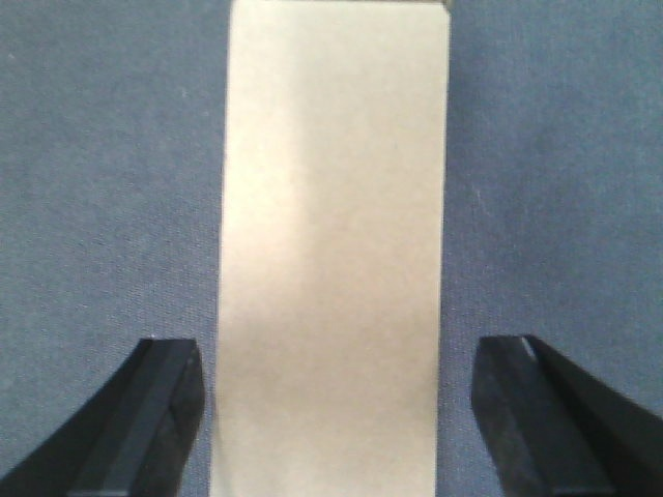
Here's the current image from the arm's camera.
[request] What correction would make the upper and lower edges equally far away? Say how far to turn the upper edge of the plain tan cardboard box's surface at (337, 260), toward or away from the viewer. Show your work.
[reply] Normal (right, down, forward): [0.03, -0.02, -1.00]
Result: 0°.
